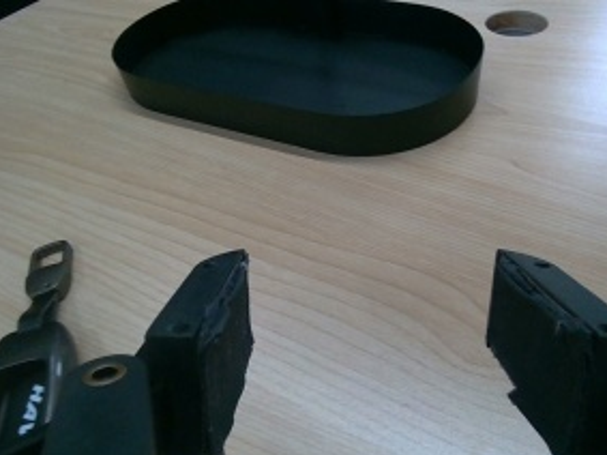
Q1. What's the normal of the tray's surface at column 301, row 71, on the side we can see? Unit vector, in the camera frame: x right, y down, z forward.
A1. [-0.16, -0.68, -0.72]

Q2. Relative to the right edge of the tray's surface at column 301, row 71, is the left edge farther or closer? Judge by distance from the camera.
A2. Farther.

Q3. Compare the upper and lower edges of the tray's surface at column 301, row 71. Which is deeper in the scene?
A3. The upper edge.

